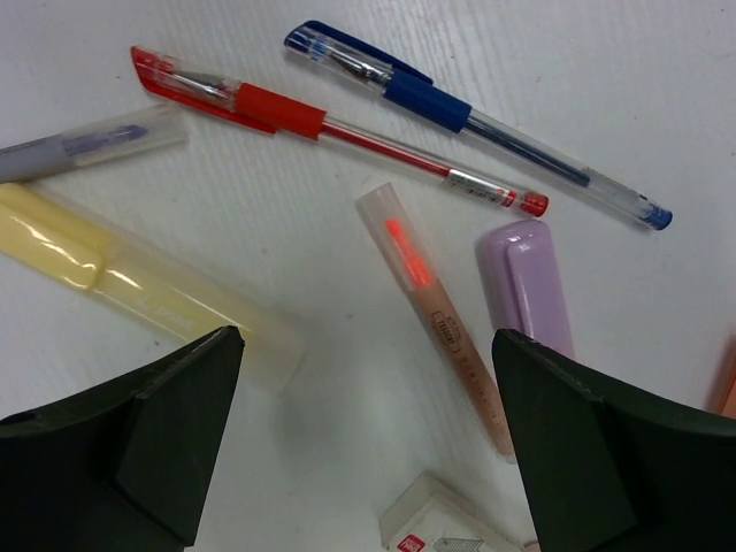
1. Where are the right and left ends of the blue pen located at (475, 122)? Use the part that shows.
(668, 224) and (290, 27)
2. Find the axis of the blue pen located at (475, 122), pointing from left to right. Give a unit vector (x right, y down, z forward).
[0.90, 0.40, 0.15]
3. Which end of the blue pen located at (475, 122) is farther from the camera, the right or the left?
right
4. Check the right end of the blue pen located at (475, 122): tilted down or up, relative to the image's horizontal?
down
